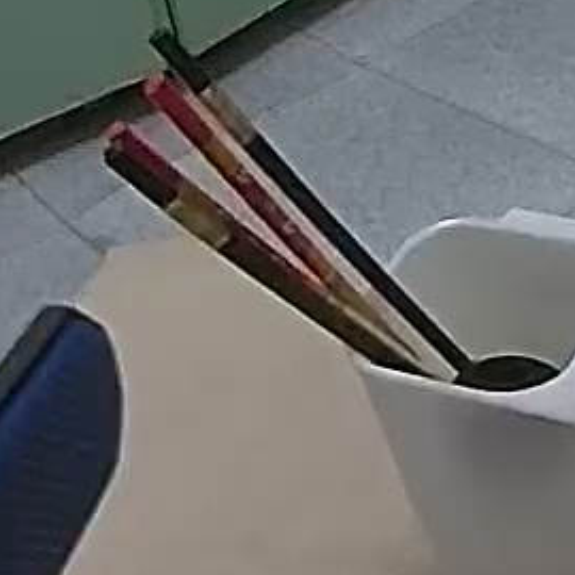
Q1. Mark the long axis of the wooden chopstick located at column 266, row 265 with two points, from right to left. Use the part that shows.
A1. column 430, row 386 and column 107, row 138

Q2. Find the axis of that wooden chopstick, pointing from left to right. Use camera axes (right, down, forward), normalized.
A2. [0.66, 0.49, 0.56]

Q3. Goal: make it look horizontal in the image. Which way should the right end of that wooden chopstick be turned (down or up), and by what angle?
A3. turn it up by 37°

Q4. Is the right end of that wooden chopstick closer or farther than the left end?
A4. farther

